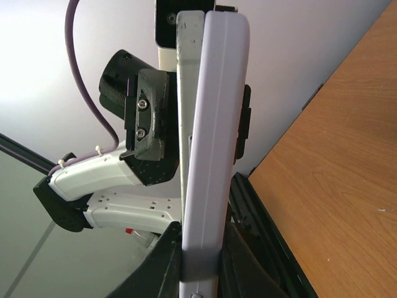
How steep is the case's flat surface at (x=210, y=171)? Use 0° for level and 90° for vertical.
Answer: 86 degrees
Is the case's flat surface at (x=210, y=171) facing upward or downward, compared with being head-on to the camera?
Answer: Downward
